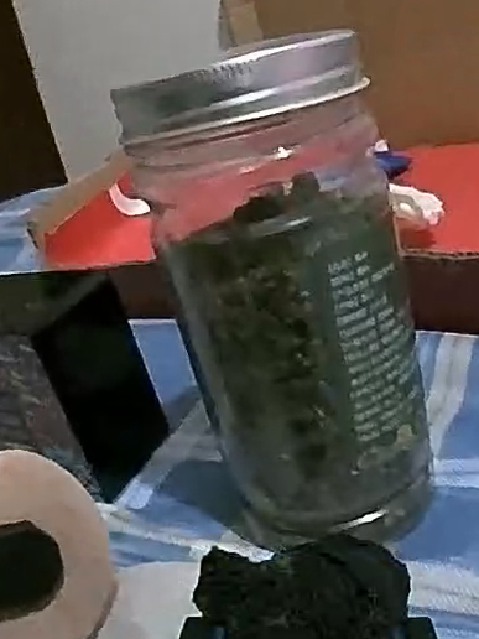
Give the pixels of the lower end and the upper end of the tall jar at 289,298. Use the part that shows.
351,547 and 226,52
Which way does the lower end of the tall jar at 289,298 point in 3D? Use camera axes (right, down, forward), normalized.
x=0.26, y=0.89, z=0.38
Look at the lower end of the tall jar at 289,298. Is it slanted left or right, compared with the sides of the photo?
right
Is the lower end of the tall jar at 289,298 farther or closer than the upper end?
farther
